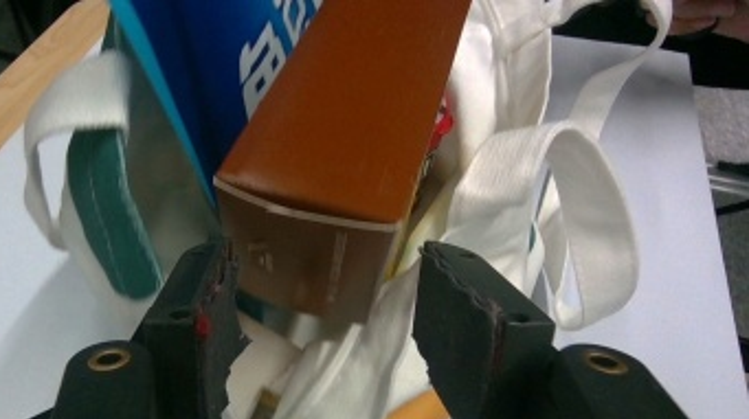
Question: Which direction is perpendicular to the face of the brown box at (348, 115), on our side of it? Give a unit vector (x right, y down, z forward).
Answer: x=0.14, y=-0.59, z=-0.80

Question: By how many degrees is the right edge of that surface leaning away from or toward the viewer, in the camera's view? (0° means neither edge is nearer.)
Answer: 7 degrees away from the viewer

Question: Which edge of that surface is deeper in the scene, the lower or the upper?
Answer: the upper edge

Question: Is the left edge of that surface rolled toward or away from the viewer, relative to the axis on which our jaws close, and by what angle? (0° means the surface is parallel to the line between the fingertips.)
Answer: 1 degree away from the viewer

